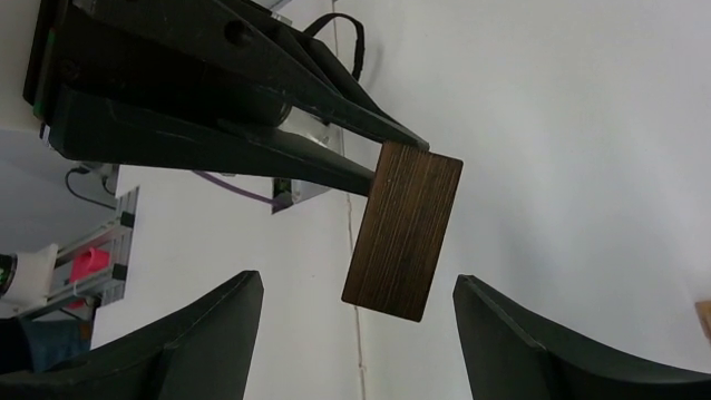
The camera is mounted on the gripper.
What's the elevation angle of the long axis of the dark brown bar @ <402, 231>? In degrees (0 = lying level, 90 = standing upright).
9°

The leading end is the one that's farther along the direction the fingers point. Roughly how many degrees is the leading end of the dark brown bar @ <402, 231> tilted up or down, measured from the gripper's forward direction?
41° up

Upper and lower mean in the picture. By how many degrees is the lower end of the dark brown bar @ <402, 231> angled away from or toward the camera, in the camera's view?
1° toward

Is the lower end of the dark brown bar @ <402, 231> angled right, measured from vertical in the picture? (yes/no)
No

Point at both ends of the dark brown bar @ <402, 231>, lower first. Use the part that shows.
<383, 312> and <421, 149>

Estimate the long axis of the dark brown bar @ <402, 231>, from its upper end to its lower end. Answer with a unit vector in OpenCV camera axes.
[-0.23, 0.97, -0.06]

